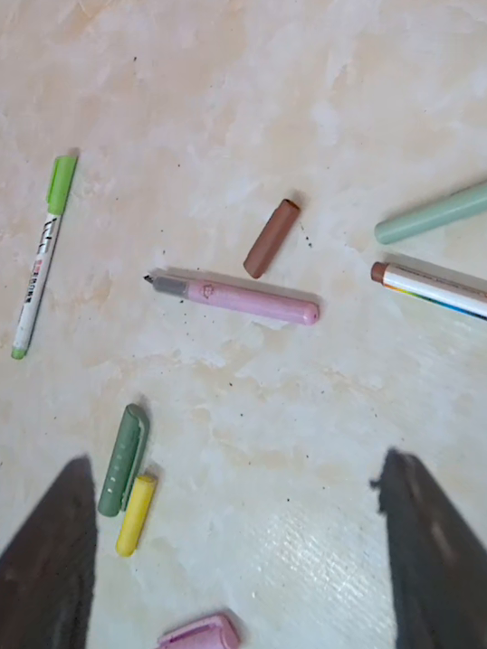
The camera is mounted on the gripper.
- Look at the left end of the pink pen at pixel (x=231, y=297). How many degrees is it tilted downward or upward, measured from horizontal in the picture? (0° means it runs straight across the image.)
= 12° up
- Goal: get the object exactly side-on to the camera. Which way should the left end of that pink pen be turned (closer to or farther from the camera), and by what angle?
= Turn it 37° closer to the camera
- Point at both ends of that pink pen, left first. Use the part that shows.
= (x=144, y=280) and (x=319, y=315)
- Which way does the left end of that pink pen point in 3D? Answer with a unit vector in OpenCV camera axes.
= (-0.81, -0.17, 0.56)
